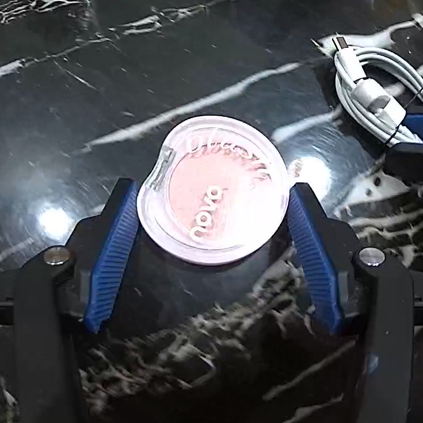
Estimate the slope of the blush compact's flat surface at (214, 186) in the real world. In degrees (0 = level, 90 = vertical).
5 deg.
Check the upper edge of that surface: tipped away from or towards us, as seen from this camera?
Away.
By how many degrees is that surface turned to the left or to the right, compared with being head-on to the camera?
Right by 6 deg.
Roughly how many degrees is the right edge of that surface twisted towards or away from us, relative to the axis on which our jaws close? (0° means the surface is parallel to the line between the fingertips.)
Away by 4 deg.
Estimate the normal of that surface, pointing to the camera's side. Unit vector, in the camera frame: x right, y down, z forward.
x=0.09, y=-0.15, z=-0.98
